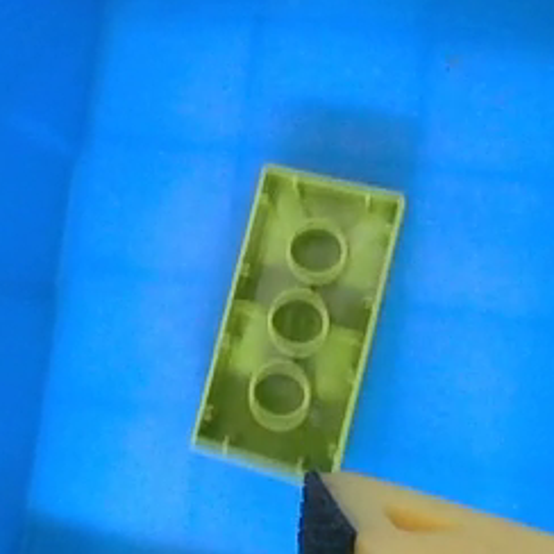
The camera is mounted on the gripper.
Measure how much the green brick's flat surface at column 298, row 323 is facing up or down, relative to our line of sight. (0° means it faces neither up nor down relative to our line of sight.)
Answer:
2 deg up
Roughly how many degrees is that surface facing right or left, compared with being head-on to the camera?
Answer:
7 deg left
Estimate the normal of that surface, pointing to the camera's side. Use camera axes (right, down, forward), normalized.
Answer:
x=-0.15, y=-0.09, z=-0.98
